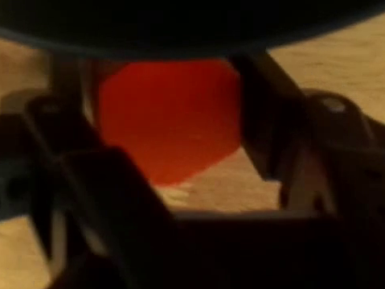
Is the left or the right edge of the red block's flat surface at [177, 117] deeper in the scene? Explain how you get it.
Normal (right, down, forward): [0.28, 0.33, -0.90]
Result: right
